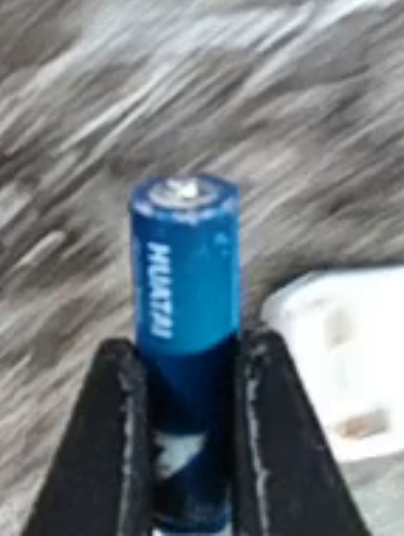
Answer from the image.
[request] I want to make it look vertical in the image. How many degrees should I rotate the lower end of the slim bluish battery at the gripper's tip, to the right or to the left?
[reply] 0 deg
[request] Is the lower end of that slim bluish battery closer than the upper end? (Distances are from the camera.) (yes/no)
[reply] No
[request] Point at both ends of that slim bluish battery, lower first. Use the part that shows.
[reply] (189, 534) and (189, 176)
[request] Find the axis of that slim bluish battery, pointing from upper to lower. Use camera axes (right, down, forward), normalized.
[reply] (0.00, 0.95, 0.30)
